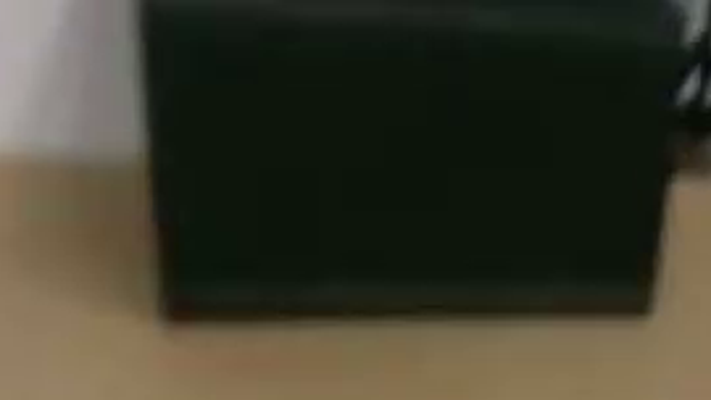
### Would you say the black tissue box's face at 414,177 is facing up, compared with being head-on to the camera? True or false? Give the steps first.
Normal (right, down, forward): (0.16, 0.39, -0.91)
Result: false

